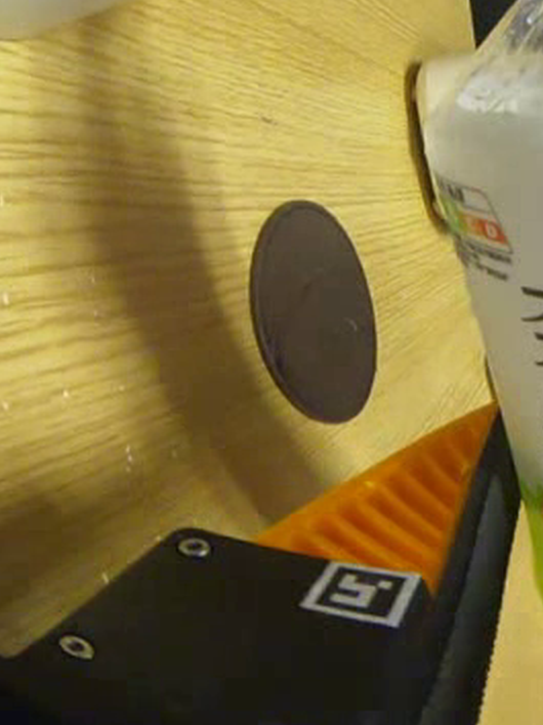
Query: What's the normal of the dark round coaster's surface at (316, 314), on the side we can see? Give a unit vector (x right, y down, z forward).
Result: (0.80, -0.03, -0.60)
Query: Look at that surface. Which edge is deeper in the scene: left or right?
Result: the right edge
